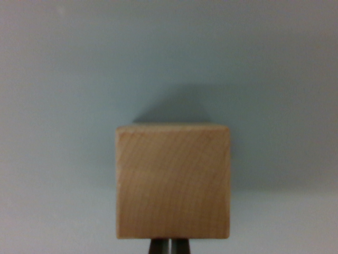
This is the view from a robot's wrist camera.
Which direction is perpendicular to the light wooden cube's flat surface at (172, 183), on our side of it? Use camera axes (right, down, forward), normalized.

[-0.03, 0.07, -1.00]

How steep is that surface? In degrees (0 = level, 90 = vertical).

3 degrees

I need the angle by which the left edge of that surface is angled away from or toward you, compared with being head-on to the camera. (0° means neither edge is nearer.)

Away from me by 1 degree

